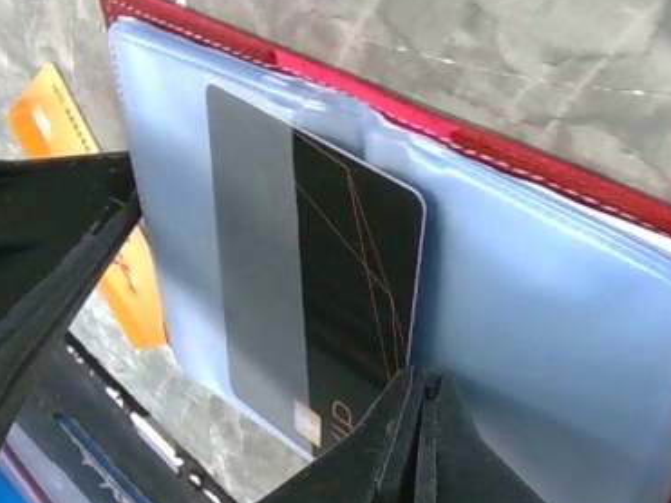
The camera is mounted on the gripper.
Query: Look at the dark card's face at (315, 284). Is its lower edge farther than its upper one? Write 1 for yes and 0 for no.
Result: 1
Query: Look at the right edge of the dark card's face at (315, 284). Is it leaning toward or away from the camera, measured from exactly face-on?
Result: Toward.
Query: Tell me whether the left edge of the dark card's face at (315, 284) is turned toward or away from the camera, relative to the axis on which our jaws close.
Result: Away.
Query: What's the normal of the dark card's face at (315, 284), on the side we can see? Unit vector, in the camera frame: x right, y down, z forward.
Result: x=-0.71, y=0.40, z=-0.58
